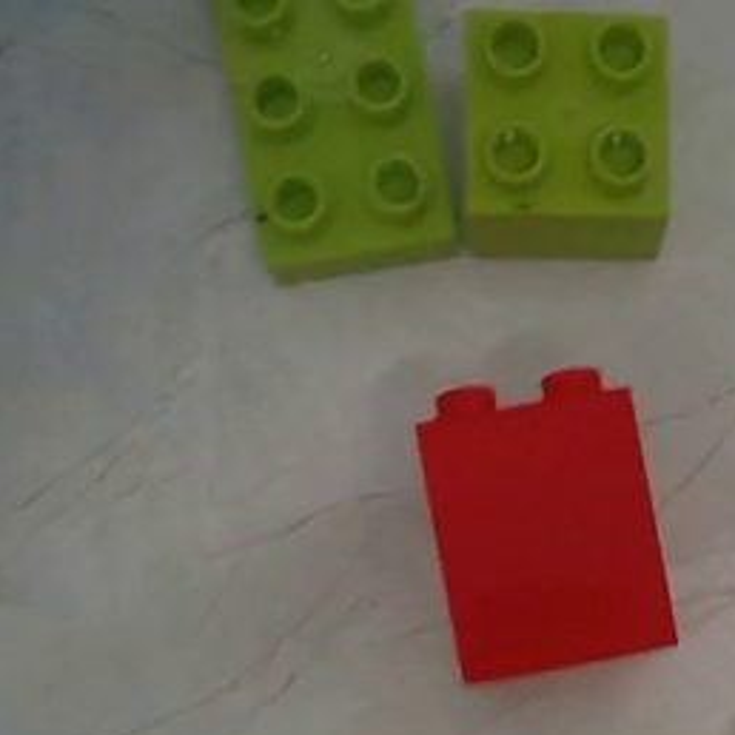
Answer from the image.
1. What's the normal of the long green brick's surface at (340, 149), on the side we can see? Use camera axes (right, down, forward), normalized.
x=-0.18, y=-0.25, z=-0.95
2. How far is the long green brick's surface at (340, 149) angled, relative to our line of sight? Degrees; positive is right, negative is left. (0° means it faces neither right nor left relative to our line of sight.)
-12
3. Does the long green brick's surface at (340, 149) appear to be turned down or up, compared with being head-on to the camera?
up
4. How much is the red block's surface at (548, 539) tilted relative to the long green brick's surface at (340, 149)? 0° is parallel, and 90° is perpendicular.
3 degrees
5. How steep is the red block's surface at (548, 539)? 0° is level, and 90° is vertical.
1 degree
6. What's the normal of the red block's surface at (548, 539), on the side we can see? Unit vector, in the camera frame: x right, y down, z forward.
x=-0.14, y=-0.24, z=-0.96
